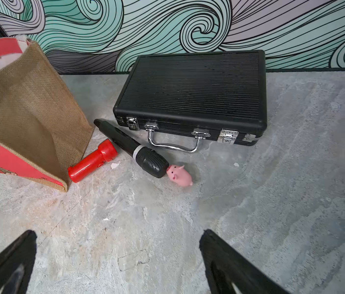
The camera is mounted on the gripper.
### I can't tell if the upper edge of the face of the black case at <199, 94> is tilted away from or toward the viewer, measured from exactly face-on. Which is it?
Away from the viewer

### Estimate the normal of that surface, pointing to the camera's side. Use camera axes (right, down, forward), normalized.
[0.01, -0.52, -0.86]

